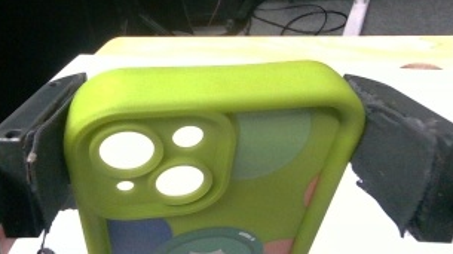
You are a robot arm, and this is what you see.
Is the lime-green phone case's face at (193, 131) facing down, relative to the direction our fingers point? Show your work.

Normal (right, down, forward): [0.23, 0.61, -0.76]
Fingers: [-0.14, -0.45, 0.88]
Result: Yes.

